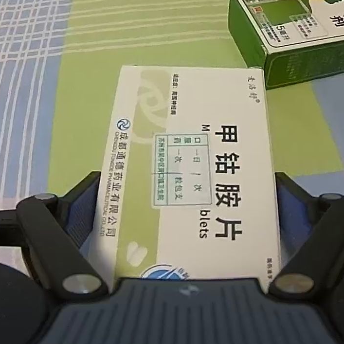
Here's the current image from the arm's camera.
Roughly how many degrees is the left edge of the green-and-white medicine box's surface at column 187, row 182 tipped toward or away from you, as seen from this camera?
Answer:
0 degrees
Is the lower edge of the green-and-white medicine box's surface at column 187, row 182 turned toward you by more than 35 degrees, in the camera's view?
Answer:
no
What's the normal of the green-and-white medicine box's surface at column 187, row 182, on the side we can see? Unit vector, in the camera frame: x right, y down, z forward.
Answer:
[-0.04, -0.42, -0.90]
